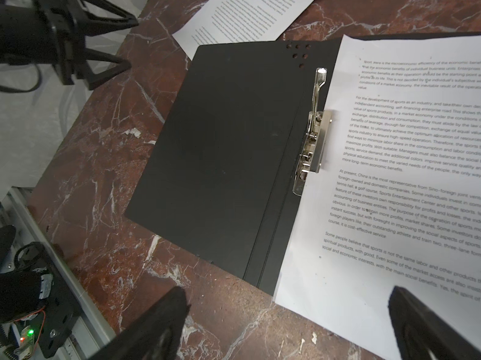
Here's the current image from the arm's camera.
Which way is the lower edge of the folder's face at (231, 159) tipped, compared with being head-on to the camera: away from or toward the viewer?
toward

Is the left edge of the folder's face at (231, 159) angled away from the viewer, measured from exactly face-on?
yes

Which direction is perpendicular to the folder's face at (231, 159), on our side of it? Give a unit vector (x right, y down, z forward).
(-0.52, -0.28, -0.81)

